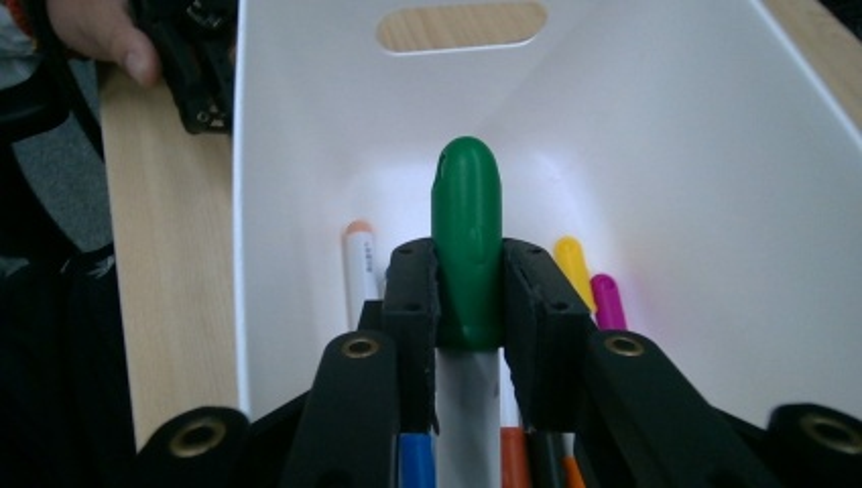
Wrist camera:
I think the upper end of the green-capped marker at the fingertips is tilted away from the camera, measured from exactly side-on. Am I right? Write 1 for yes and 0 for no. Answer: 1
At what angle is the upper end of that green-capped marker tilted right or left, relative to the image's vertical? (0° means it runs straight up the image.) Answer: 0°
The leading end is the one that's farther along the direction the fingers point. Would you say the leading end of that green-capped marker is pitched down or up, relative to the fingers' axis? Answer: up
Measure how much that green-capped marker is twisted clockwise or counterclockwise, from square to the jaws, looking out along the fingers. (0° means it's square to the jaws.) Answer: 1° clockwise
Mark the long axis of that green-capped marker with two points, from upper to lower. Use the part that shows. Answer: (469, 137) and (468, 350)
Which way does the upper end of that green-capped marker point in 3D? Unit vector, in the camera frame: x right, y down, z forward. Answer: [0.02, -0.97, 0.24]
